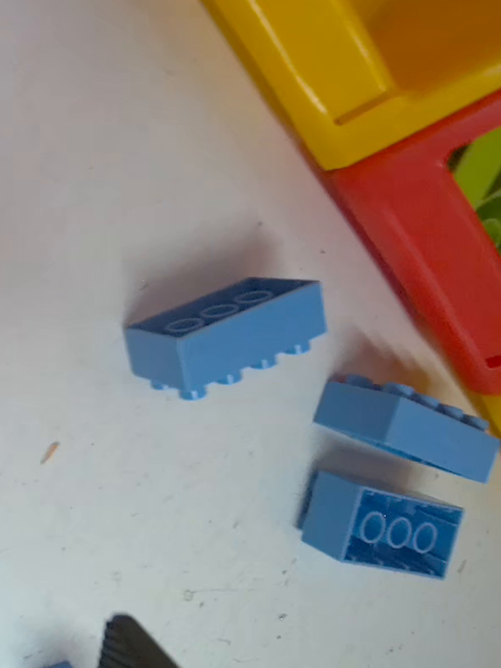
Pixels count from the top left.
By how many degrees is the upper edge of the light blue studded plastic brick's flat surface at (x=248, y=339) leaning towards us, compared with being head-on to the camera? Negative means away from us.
9
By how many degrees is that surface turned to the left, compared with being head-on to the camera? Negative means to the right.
-44
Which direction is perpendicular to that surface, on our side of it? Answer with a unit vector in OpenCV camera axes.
[0.70, 0.11, -0.71]
